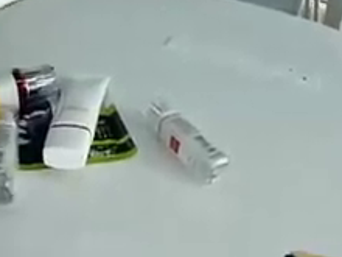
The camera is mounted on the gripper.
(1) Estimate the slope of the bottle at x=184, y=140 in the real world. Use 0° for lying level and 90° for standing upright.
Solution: 2 degrees
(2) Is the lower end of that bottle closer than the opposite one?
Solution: Yes
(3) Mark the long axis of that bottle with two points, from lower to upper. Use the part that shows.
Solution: x=217, y=176 and x=150, y=105
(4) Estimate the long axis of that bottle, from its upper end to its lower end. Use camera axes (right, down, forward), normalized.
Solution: x=0.55, y=0.57, z=-0.61
